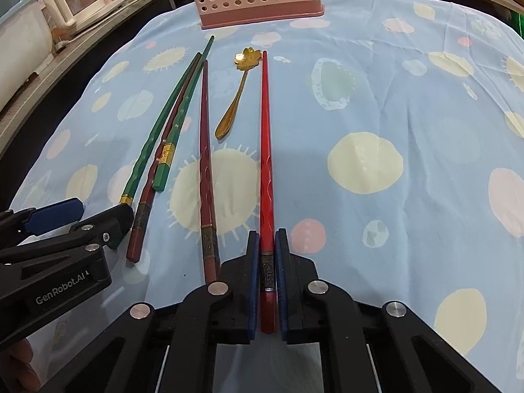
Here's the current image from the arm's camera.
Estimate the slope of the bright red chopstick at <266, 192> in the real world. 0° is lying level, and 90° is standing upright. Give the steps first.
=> Ends: lower <268, 333>; upper <264, 51>
Axis, upper to lower (right, down, forward): x=0.00, y=0.83, z=-0.55
Up: x=-0.22, y=-0.49, z=-0.84
Result: 3°
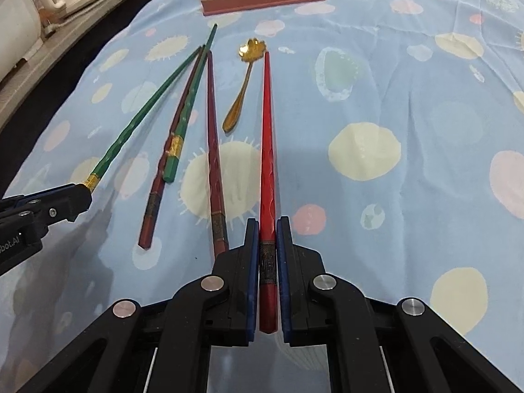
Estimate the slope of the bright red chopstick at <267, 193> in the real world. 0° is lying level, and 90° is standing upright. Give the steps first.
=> Ends: upper <266, 51>; lower <269, 333>
Axis, lower to upper (right, down, forward): x=0.01, y=-0.74, z=0.68
Up: x=-0.25, y=-0.48, z=-0.84
Result: 12°
